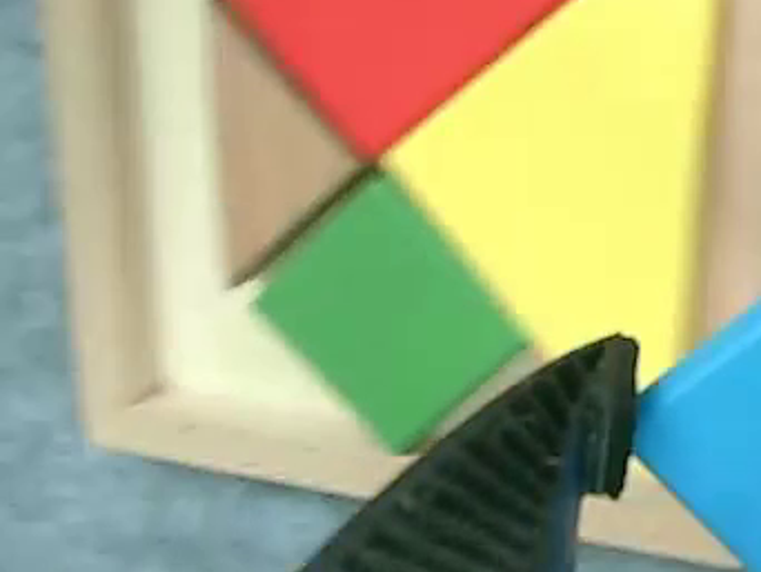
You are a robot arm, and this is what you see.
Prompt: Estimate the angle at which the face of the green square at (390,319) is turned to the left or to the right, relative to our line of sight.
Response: 29° left.

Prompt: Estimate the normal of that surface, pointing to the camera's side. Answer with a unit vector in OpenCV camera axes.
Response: (-0.46, 0.33, -0.83)

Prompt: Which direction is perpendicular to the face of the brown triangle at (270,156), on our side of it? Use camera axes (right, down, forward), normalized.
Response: (-0.51, 0.31, -0.80)

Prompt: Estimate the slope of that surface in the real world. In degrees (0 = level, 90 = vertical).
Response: 2°.

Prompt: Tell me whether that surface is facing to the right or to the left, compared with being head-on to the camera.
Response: Left.

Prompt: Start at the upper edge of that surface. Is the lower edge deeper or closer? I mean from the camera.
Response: Deeper.

